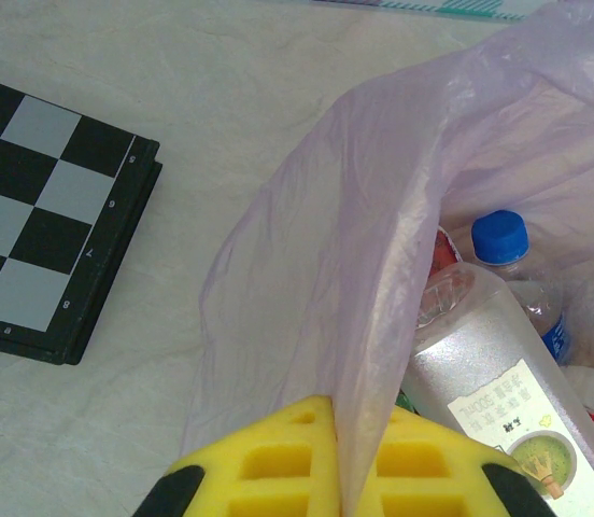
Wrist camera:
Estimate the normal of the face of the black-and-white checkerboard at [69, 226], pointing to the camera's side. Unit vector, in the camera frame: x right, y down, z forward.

[0.23, -0.23, -0.94]

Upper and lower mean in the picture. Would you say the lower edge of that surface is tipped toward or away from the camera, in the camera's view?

Toward

